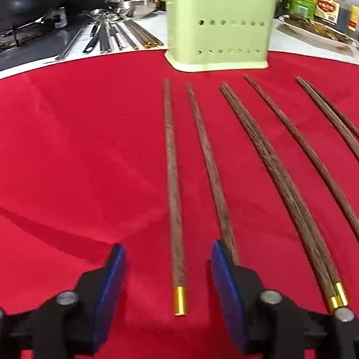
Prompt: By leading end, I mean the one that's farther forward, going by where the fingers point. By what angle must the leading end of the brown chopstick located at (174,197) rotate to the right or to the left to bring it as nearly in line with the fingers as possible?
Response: Turn it to the right by 2°.

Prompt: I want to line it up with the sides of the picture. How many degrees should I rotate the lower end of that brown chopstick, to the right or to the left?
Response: Turn it to the left by 4°.

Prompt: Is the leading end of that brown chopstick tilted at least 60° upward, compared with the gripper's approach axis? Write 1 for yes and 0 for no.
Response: 0

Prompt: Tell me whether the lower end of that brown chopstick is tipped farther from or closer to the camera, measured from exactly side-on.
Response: Closer to the camera.

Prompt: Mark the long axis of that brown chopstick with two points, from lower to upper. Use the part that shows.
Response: (181,315) and (166,79)

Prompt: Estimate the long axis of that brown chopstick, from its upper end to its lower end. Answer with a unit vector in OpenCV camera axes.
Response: (0.06, 0.75, -0.66)

